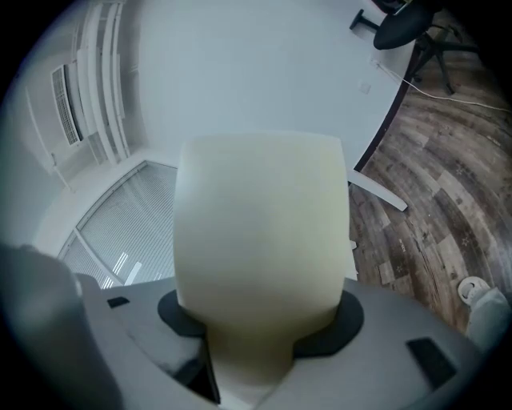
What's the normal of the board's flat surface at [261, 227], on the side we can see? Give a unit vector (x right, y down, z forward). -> (-0.02, -0.02, -1.00)
